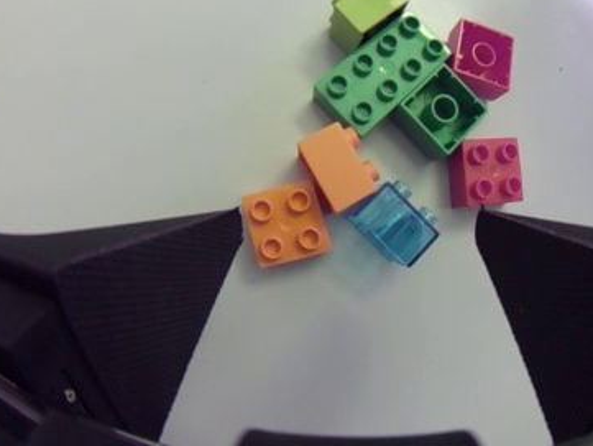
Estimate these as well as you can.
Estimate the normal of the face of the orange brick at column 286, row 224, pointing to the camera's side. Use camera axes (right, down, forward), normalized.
(-0.04, 0.03, -1.00)

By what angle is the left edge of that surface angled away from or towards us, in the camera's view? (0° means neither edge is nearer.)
4 deg away

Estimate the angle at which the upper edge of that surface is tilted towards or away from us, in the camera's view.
2 deg towards

